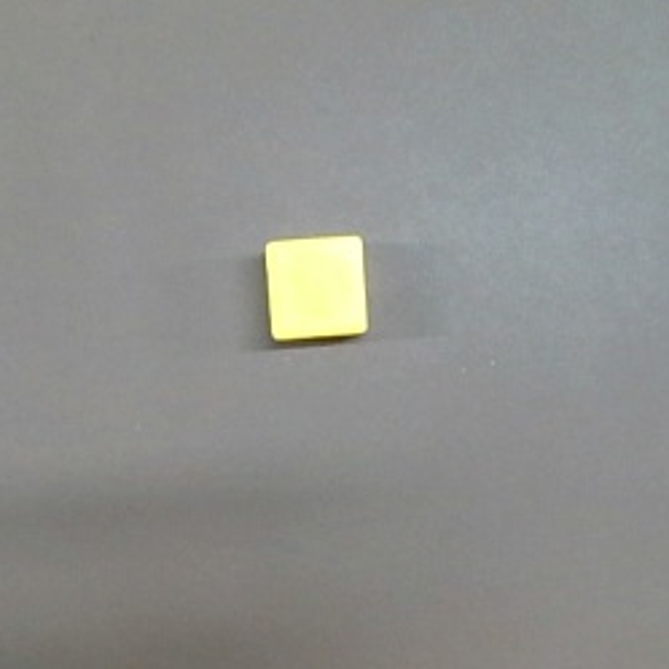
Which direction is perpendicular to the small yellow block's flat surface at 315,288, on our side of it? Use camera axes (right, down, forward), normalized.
[-0.05, -0.04, -1.00]
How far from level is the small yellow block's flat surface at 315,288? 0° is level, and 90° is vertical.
2 deg
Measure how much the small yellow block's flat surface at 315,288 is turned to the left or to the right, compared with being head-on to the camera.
left by 4 deg
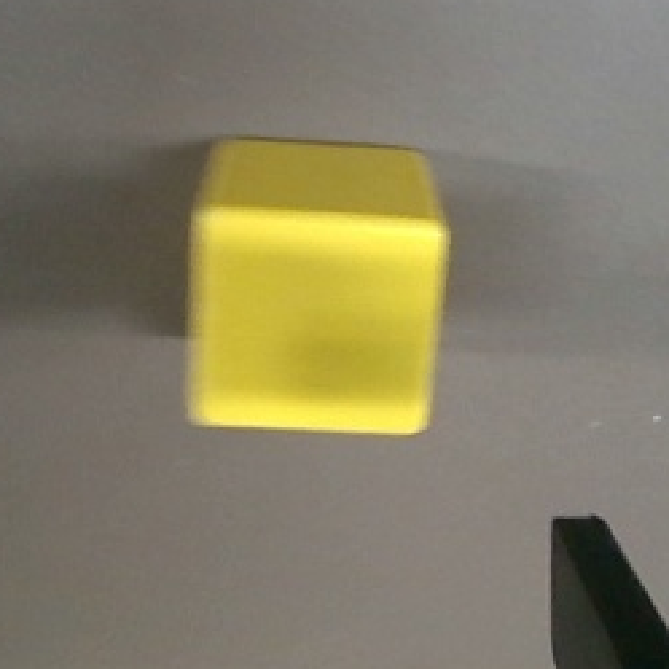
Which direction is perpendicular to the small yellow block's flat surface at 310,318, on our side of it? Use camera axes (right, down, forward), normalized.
[-0.02, 0.41, -0.91]
